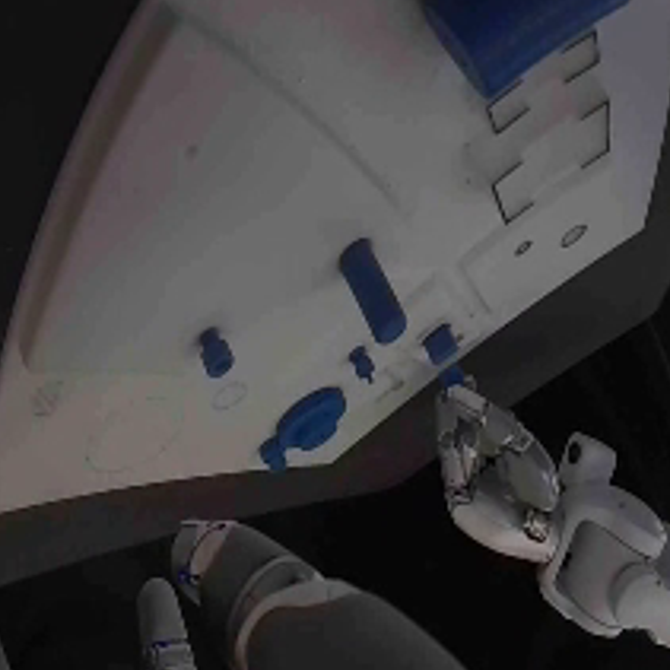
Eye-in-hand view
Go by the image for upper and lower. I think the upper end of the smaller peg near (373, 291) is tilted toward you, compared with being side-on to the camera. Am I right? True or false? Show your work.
Ends: upper (349, 244); lower (395, 338)
Axis, lower to upper (right, down, forward): [-0.45, -0.82, 0.36]
Result: False

